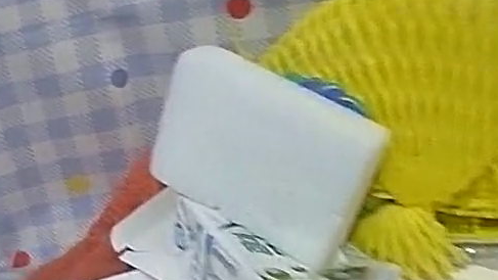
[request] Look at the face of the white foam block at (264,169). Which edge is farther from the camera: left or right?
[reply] the left edge
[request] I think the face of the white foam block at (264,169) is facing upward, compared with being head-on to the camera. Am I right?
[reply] no
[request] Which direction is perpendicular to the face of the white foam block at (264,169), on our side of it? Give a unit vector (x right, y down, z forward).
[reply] x=-0.42, y=0.27, z=-0.87
